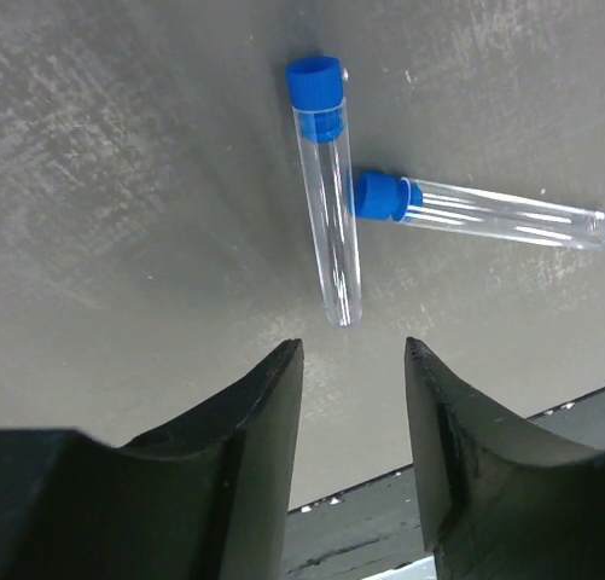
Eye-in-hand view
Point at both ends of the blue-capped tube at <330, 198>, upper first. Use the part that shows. <312, 57> and <347, 325>
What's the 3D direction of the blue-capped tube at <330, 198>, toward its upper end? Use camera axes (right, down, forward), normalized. [-0.15, -0.67, -0.73]
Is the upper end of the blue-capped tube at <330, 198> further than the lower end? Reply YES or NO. NO
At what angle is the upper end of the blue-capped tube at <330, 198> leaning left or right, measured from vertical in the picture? 7 deg left
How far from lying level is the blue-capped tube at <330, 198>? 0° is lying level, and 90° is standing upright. 6 deg
